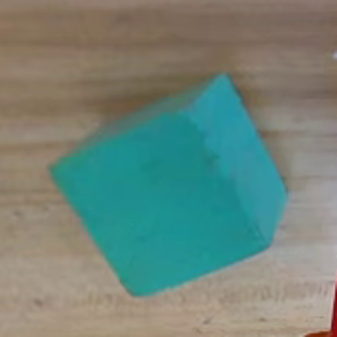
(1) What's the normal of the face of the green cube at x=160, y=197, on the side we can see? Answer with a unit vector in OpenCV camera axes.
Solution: [-0.27, 0.30, -0.92]
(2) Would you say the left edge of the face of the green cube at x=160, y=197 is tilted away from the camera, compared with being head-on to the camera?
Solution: Yes.
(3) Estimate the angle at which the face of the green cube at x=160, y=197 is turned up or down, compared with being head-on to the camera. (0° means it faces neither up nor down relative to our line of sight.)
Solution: 20° down.
